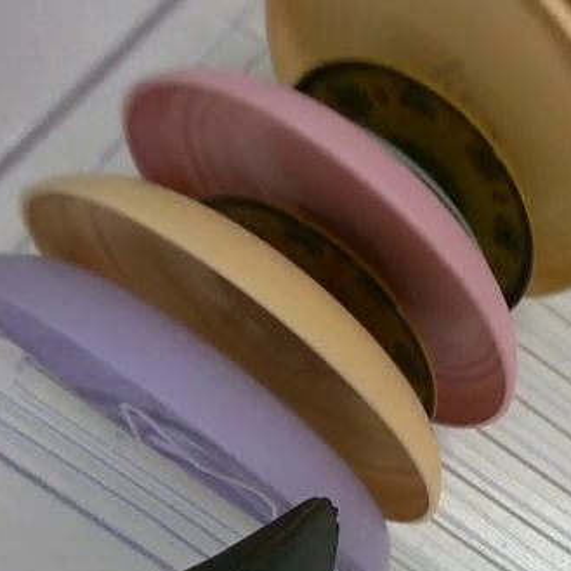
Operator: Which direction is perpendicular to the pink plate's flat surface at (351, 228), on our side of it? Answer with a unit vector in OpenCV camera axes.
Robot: (-0.62, 0.72, -0.30)
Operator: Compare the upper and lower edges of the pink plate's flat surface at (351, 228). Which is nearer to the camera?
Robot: the upper edge
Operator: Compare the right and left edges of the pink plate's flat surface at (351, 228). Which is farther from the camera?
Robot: the left edge
